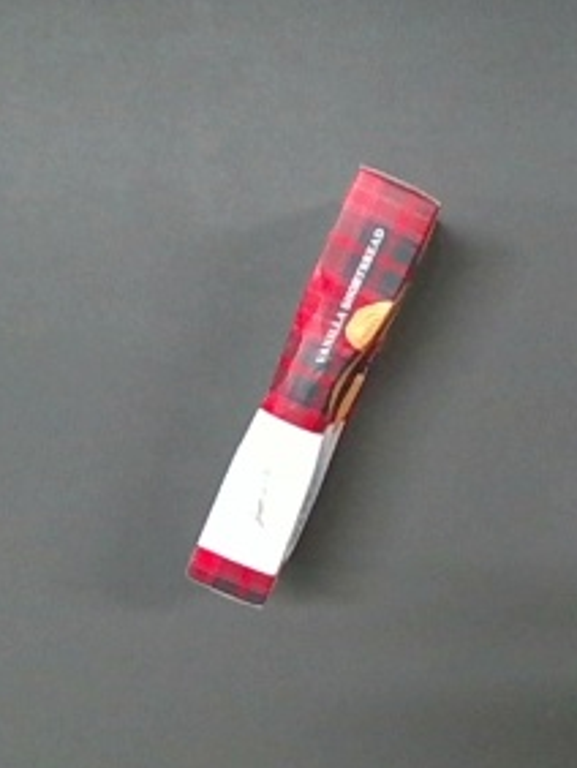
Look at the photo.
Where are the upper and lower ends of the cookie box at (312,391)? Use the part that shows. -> (405,183) and (222,594)
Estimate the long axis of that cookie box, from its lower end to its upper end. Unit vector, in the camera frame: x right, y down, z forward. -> (0.40, -0.91, -0.14)
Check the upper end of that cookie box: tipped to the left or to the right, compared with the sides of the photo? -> To the right.
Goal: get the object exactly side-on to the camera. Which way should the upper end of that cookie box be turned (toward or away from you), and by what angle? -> Turn it 8 deg away from me.
